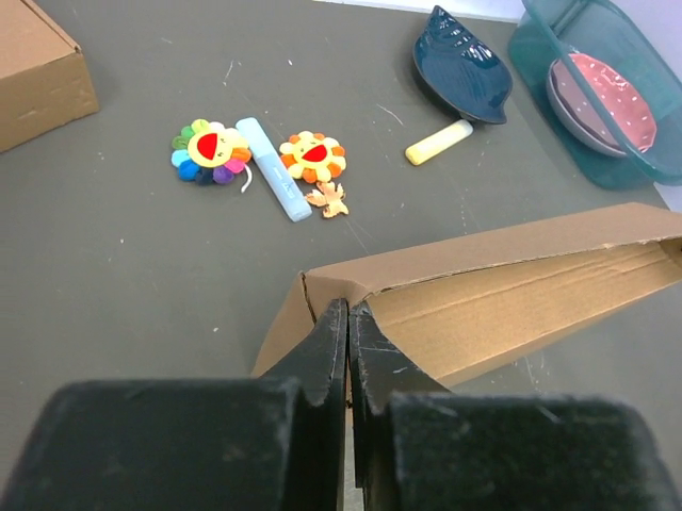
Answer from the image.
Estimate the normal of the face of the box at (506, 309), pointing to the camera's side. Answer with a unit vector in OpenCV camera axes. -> [0.32, -0.43, -0.84]
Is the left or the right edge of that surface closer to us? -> the left edge
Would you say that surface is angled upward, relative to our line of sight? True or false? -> true
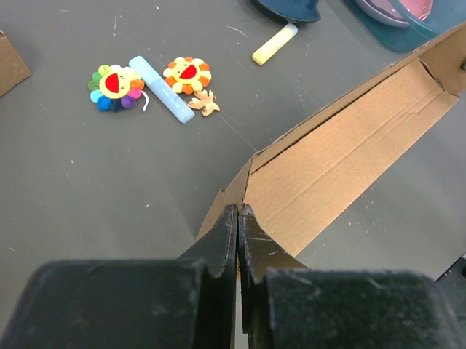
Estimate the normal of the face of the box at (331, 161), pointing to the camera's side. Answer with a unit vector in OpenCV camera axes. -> [0.23, -0.34, -0.91]
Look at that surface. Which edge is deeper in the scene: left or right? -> the right edge
